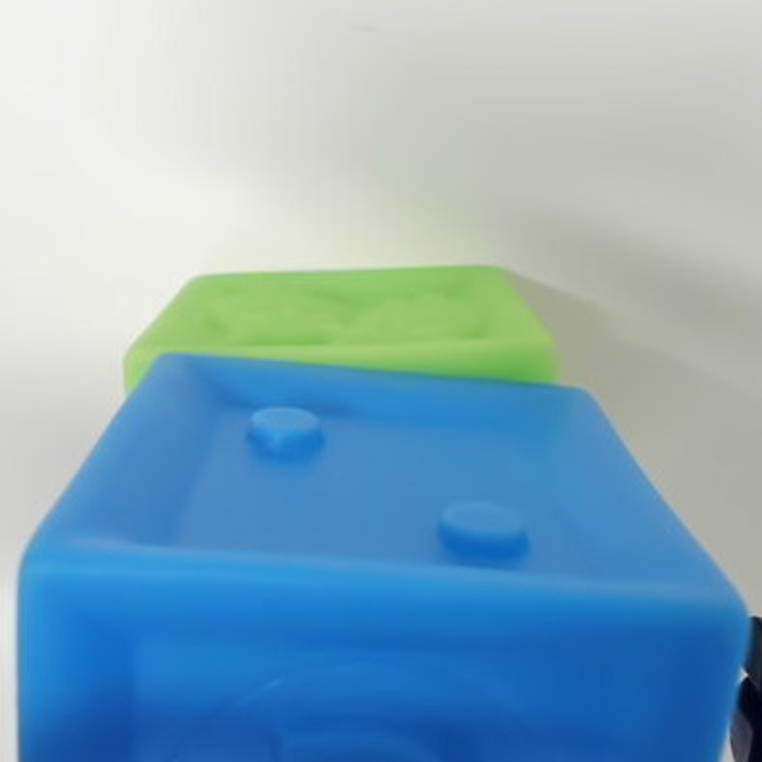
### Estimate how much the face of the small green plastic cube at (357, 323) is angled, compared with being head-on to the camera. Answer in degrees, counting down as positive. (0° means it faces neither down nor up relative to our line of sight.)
-75

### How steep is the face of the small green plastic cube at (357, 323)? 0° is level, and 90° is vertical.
89 deg

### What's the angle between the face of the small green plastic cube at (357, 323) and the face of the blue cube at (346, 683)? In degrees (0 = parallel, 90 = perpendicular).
87 deg

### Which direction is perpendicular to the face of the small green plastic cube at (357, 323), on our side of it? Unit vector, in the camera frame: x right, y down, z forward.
[-0.02, -0.95, -0.31]

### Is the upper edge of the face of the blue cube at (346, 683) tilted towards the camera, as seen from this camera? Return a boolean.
True

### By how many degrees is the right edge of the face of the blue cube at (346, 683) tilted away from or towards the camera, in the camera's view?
Away by 2 deg

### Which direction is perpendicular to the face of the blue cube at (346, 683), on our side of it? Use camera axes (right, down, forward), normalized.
[0.06, 0.26, -0.96]

